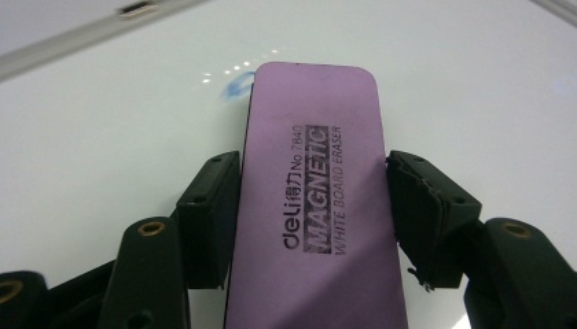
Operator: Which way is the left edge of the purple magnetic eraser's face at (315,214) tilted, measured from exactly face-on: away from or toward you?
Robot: toward me
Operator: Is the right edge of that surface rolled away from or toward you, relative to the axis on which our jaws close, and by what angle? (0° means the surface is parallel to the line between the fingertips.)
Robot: 4 degrees away from me
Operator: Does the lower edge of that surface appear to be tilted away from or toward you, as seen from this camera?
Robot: toward me
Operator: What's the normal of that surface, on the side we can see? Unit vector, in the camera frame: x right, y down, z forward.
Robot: x=0.08, y=-0.43, z=-0.90
